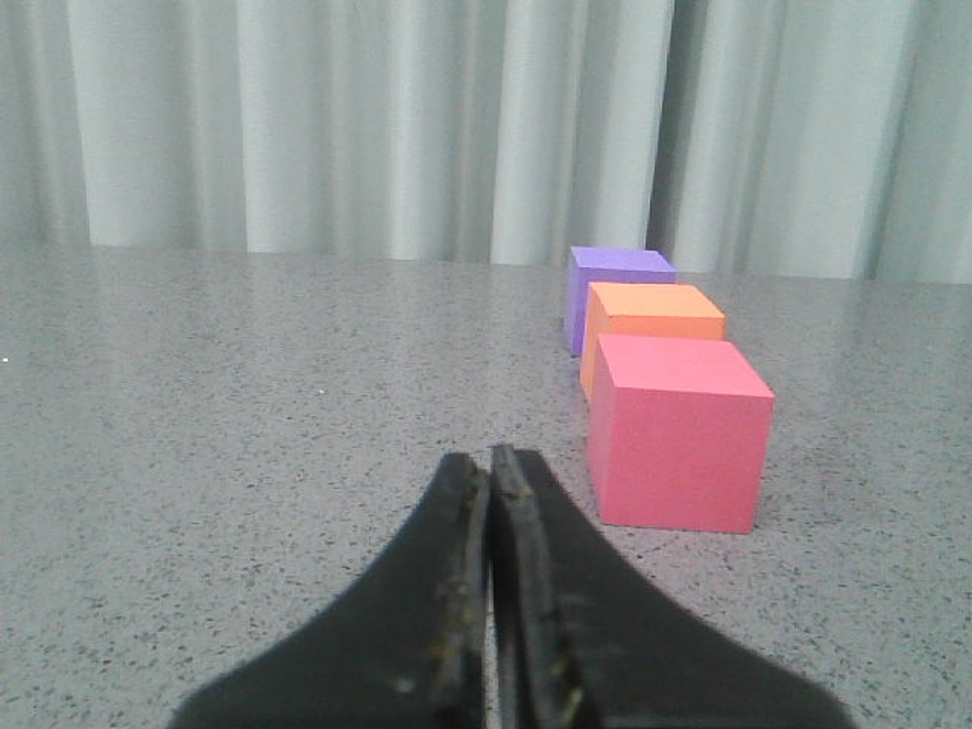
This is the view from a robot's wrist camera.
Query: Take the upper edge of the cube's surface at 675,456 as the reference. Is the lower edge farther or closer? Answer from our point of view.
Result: Farther
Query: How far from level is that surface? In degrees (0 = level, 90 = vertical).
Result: 89 degrees
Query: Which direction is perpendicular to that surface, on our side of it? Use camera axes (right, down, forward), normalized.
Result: [-0.06, 0.38, -0.92]
